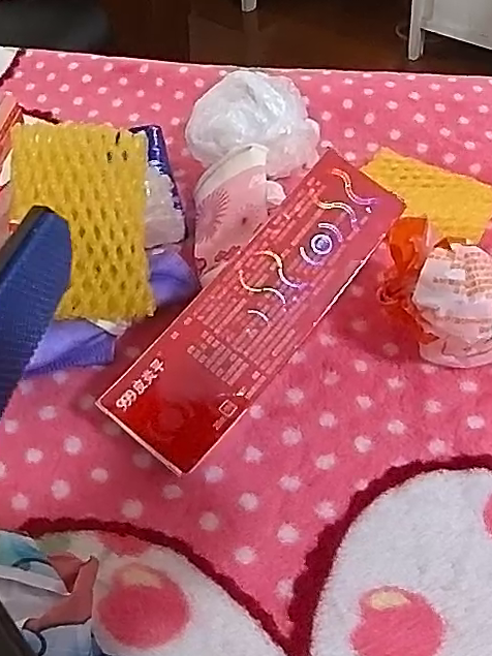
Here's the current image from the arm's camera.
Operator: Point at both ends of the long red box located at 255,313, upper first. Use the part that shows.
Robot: 365,174 and 140,445
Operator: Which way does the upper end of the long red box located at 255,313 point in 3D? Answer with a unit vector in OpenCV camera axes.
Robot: x=0.62, y=-0.77, z=0.15
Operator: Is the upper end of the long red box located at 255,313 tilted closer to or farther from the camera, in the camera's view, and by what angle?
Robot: Farther from the camera by 11 degrees.
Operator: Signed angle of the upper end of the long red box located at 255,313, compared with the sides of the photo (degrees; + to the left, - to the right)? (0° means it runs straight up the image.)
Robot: -40
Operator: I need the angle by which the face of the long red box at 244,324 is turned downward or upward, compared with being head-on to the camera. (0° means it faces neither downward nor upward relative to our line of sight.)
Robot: Upward by 10 degrees.
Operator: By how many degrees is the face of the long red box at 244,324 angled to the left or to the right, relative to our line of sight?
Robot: To the right by 2 degrees.
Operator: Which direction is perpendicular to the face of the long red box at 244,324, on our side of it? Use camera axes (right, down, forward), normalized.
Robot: x=0.03, y=-0.17, z=-0.99
